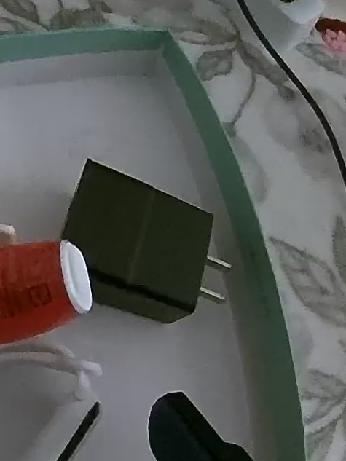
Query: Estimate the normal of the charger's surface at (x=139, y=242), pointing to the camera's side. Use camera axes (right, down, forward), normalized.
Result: x=0.40, y=-0.30, z=-0.87
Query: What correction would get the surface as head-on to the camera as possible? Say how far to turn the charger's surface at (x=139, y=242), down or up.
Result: turn it down by 17°
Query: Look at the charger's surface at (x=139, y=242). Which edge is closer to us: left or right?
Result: left
